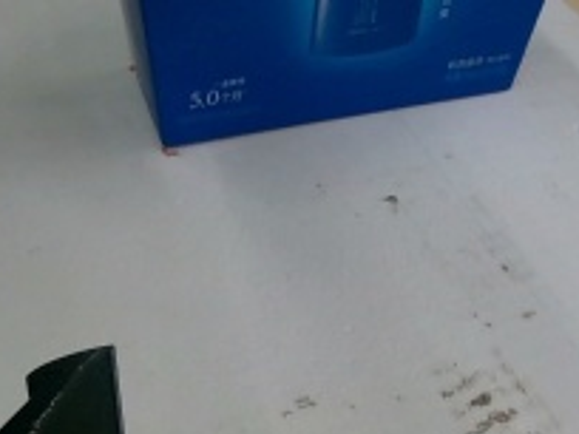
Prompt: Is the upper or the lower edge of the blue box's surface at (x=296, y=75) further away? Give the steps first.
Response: Normal (right, down, forward): [0.33, 0.64, -0.69]
Result: Lower.

